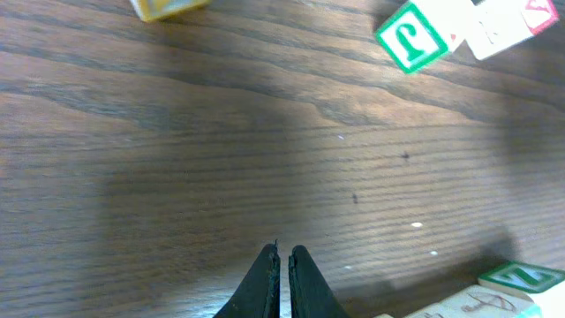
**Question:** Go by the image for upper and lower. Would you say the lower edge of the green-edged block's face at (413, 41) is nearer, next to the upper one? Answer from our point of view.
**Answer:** Nope

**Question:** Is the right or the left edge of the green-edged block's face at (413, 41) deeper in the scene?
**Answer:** Left

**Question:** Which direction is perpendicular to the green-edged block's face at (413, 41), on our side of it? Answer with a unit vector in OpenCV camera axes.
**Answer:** [-0.67, 0.68, -0.31]

